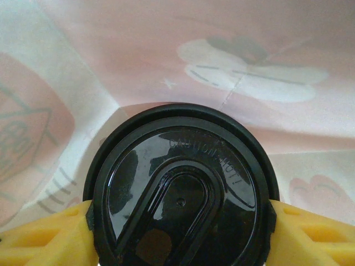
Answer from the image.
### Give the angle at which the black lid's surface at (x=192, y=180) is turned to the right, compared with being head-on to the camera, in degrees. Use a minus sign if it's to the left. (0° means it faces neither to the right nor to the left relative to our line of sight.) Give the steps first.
Normal (right, down, forward): [0.03, -0.24, -0.97]
Result: 5

